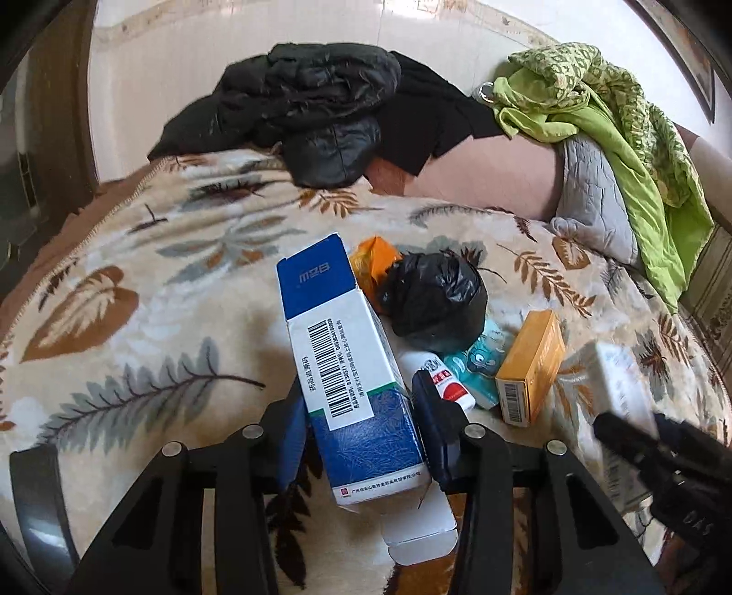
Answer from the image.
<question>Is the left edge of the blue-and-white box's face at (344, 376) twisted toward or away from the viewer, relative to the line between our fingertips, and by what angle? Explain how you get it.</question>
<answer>Normal (right, down, forward): [-0.27, -0.43, -0.86]
Line between the fingertips: [1.00, 0.01, 0.02]
Result: away by 17 degrees</answer>
